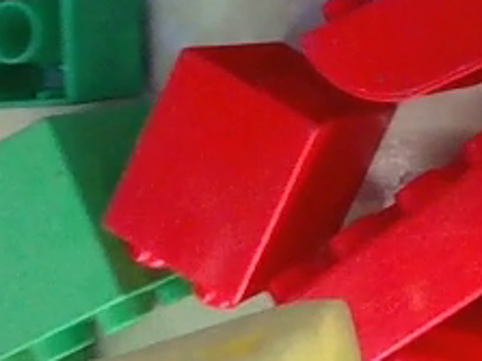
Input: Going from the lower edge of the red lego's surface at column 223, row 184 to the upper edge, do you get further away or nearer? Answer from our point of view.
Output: Nearer.
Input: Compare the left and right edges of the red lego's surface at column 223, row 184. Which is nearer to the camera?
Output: Right.
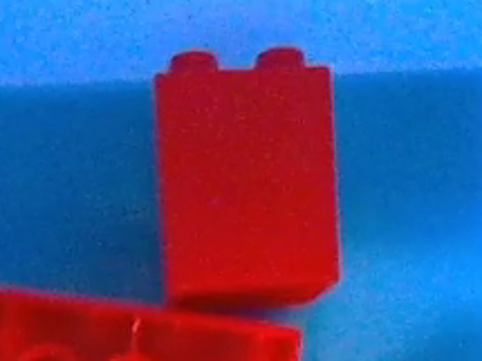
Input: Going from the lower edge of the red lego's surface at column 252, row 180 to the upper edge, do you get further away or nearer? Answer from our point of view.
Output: Further away.
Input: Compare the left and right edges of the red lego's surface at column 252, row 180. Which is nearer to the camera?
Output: Left.
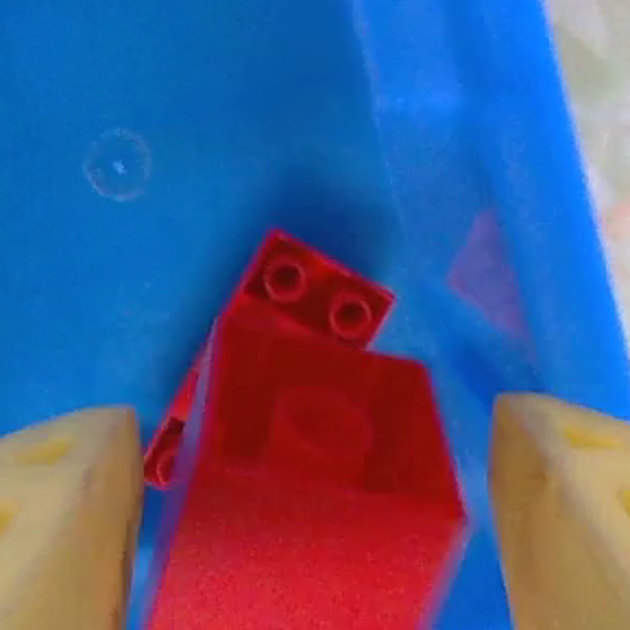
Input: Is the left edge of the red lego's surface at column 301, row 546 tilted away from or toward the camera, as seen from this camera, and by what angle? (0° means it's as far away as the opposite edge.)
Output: 2 deg away.
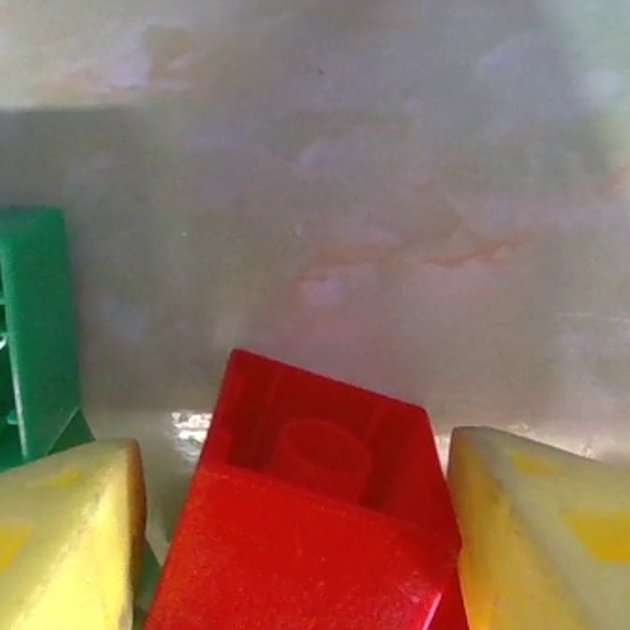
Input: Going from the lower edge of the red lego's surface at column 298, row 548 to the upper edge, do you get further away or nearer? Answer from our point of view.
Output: Nearer.
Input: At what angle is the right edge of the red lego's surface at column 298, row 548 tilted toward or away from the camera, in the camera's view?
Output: 0 deg.
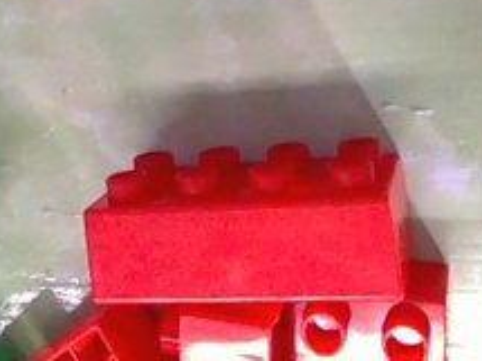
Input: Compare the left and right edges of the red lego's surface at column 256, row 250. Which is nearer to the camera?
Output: Right.
